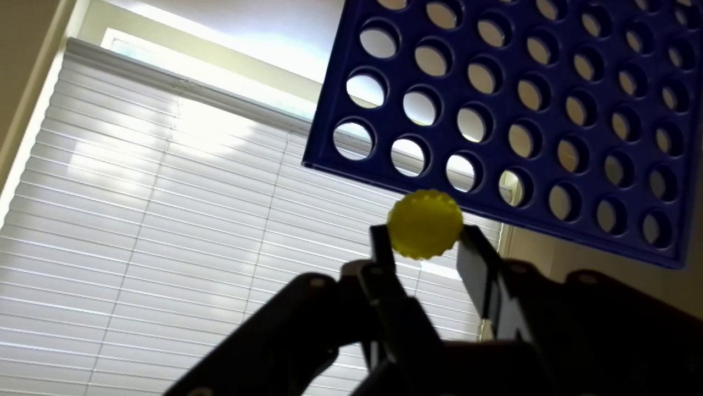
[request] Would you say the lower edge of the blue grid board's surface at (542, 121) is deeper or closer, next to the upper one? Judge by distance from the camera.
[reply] closer
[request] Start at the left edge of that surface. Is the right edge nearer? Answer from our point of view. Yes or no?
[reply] no
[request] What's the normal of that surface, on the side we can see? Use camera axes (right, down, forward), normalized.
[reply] [0.19, -0.12, -0.97]
